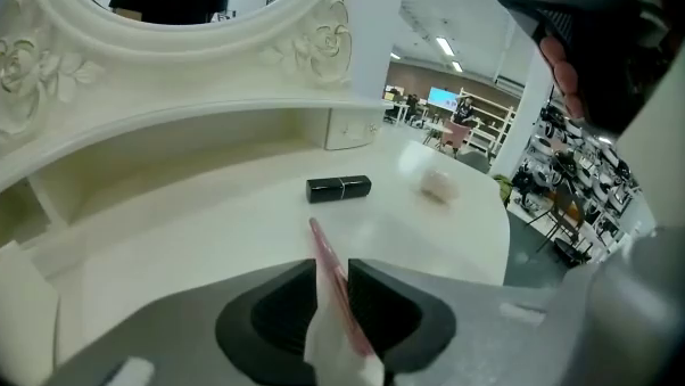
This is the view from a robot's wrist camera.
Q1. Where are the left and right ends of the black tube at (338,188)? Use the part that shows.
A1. (306,192) and (371,185)

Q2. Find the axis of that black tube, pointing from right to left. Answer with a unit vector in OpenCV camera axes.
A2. [-0.92, 0.11, -0.38]

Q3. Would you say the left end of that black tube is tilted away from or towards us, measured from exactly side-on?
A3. Towards.

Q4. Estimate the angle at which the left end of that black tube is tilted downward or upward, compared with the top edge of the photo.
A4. Down by 6 degrees.

